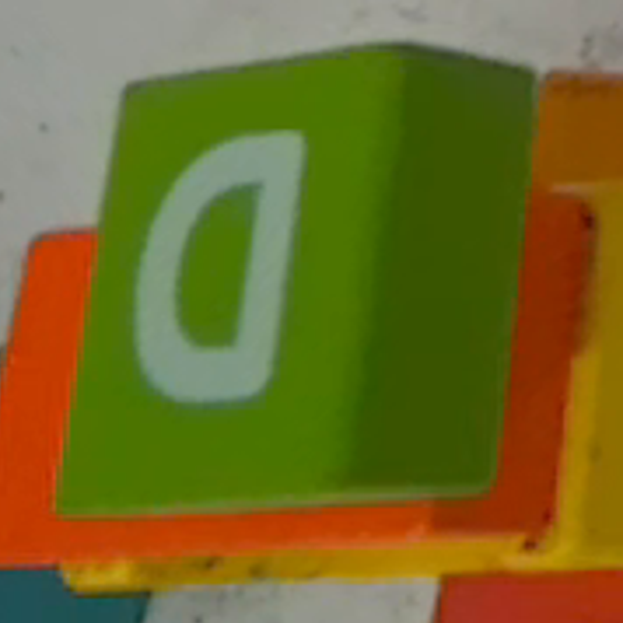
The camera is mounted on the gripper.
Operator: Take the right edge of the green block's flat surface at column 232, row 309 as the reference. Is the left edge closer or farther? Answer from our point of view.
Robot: farther
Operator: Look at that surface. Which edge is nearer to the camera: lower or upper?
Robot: lower
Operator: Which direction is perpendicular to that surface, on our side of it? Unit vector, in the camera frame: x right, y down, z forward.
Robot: (-0.73, -0.10, -0.68)
